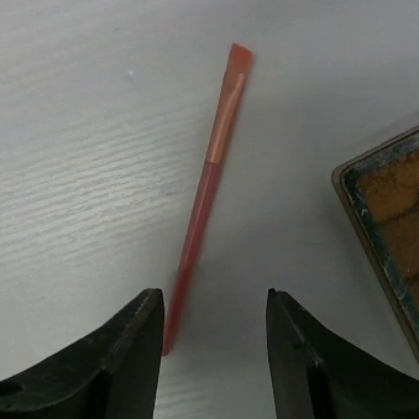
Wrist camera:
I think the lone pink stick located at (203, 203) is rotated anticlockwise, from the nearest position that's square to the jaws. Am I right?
no
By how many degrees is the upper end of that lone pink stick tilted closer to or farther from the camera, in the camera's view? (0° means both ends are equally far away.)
4 degrees closer
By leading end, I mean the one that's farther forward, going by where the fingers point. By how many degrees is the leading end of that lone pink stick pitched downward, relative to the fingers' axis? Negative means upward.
-48
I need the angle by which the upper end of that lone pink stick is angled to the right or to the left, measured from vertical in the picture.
14 degrees right
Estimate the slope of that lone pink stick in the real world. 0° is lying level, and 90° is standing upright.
0 degrees
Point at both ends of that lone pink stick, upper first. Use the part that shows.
(243, 45) and (164, 356)
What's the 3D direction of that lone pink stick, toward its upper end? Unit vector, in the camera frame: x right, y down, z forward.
[0.25, -0.97, -0.08]
